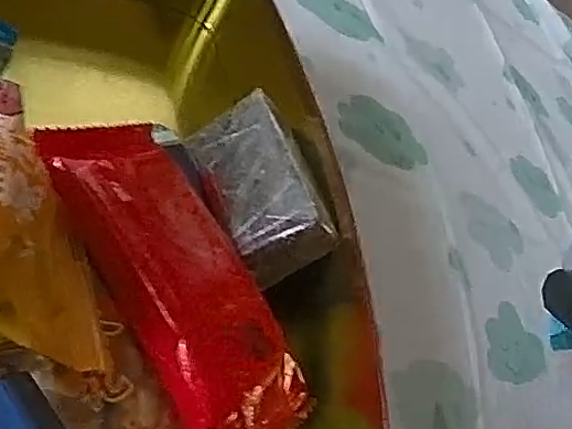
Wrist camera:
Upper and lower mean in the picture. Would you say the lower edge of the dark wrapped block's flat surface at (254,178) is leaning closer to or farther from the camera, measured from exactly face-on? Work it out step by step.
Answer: Normal (right, down, forward): x=-0.39, y=-0.45, z=-0.80
Result: closer
